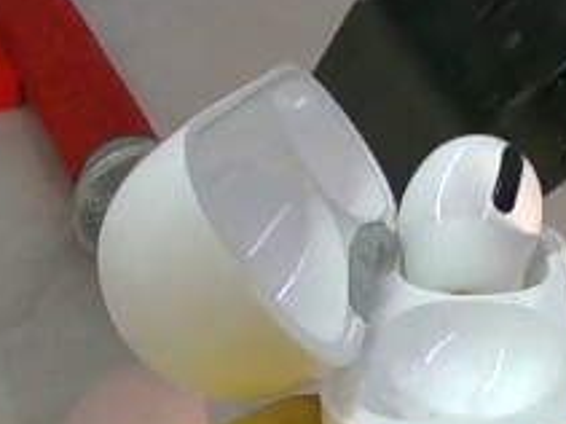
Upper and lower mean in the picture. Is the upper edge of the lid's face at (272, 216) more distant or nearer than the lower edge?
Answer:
More distant
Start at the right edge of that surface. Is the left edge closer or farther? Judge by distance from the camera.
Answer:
Closer
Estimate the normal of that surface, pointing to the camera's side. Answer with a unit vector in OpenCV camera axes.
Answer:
[0.77, -0.52, -0.37]
